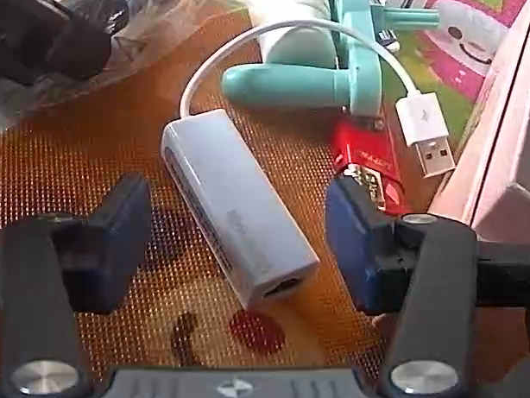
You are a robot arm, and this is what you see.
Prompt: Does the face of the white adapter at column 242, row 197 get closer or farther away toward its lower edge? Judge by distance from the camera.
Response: closer

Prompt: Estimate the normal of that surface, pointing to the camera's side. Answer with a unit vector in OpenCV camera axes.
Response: [0.12, -0.55, -0.83]

